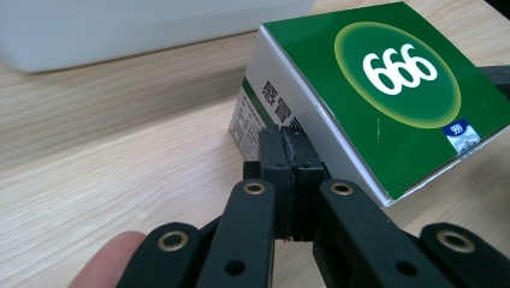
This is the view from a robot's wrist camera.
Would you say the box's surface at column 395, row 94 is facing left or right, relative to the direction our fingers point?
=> right
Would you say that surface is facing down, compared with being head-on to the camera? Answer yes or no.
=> no
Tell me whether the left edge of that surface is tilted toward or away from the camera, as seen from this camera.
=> toward the camera
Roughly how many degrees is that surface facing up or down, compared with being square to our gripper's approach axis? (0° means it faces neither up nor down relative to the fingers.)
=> 44° up
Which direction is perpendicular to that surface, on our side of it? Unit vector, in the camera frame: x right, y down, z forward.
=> x=0.17, y=-0.44, z=-0.88
